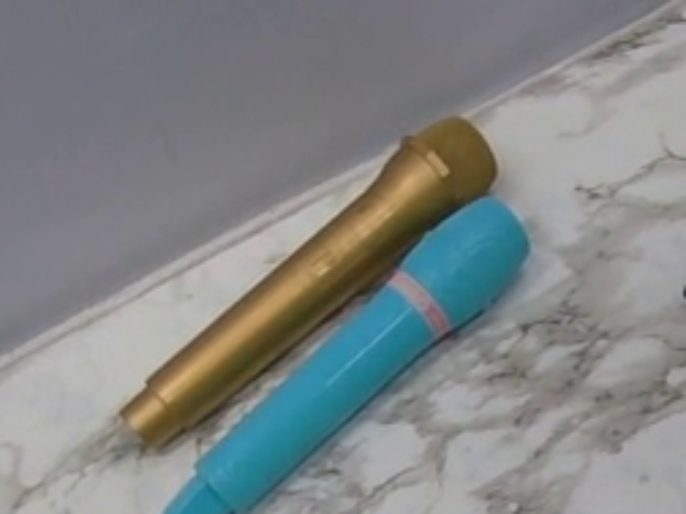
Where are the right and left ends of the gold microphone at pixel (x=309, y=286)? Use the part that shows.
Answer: (x=483, y=137) and (x=138, y=434)
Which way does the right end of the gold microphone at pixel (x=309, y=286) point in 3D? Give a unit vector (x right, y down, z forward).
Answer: (0.76, -0.64, 0.12)
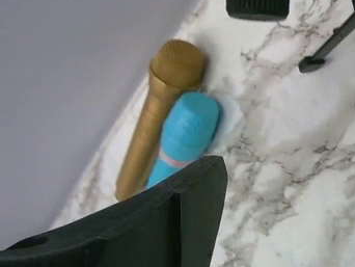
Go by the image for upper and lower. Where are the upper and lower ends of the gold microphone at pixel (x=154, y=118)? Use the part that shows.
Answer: (x=186, y=41) and (x=121, y=200)
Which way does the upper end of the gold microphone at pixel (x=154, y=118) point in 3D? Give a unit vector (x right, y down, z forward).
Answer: (0.28, -0.64, -0.72)
